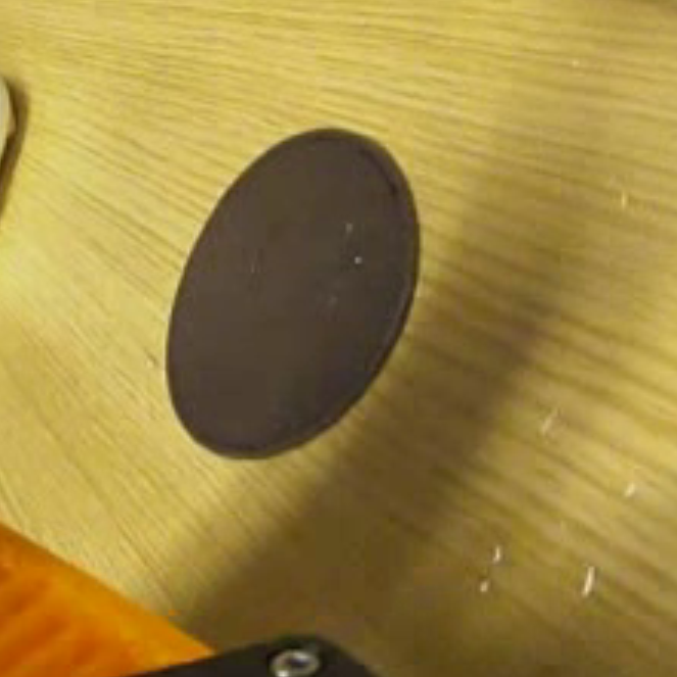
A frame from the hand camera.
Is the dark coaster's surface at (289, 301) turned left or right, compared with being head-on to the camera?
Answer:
left
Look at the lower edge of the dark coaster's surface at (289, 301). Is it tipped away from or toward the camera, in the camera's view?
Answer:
toward the camera
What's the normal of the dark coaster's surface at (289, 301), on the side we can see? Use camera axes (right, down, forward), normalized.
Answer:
(-0.66, -0.23, -0.71)
